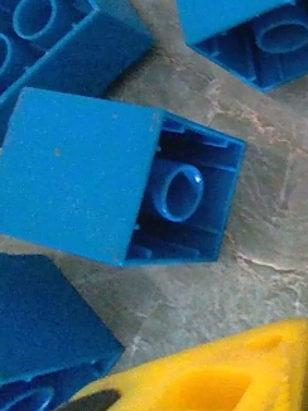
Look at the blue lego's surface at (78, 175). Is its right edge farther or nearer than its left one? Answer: Nearer.
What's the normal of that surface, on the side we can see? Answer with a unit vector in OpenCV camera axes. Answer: [-0.64, -0.09, -0.77]
